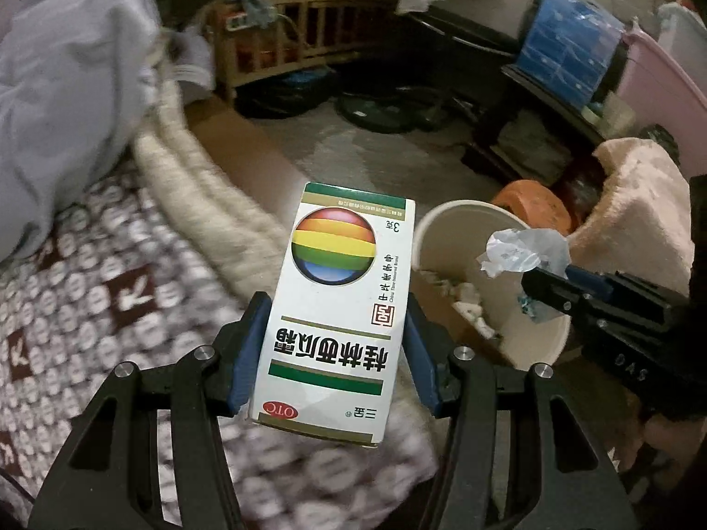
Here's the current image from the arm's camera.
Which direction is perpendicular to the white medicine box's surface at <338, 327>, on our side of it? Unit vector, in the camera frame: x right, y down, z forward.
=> (0.07, -0.29, -0.95)
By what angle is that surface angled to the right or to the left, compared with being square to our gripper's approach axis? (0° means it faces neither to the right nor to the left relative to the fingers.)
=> 1° to the left
